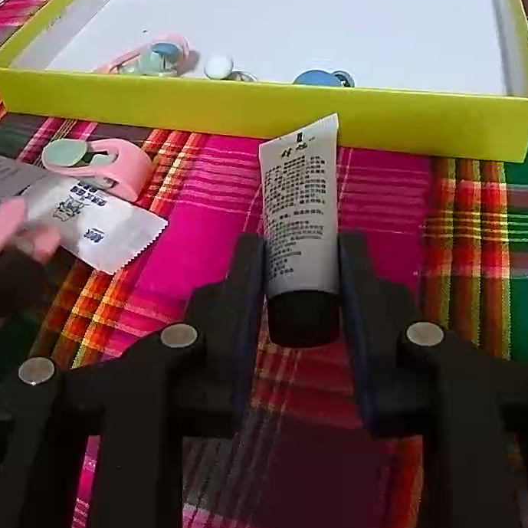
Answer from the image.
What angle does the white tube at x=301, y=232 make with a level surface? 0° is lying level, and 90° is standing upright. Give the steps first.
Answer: Ends: lower x=303, y=348; upper x=300, y=115
Axis, upper to lower (right, down, forward): [-0.04, 0.87, -0.48]
Up: [-0.18, -0.49, -0.85]
Result: 1 degree
